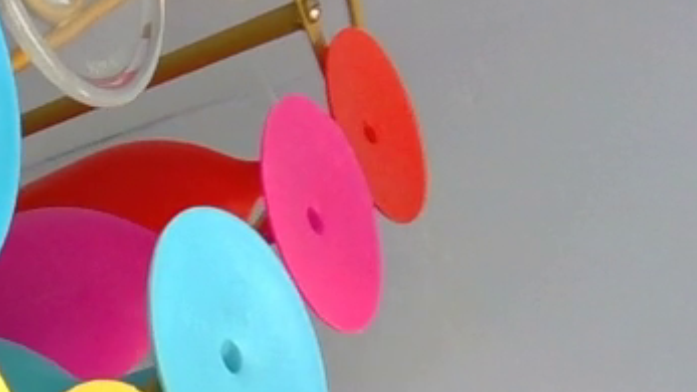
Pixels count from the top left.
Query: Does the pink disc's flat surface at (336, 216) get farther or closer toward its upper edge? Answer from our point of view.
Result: Farther
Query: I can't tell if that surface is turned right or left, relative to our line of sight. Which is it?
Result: Right
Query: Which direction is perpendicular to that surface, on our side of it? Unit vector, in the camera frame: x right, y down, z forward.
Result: (0.86, -0.32, -0.40)
